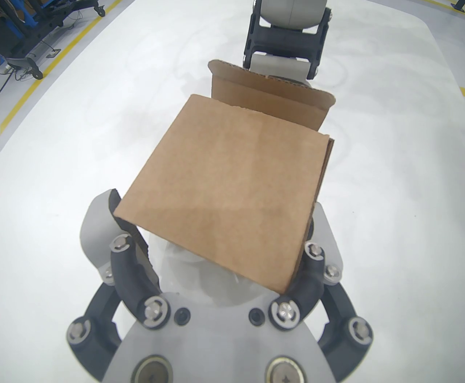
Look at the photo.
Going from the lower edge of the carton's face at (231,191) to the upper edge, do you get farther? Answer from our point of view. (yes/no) yes
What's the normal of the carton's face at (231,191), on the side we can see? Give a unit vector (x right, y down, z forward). [0.02, -0.36, -0.93]
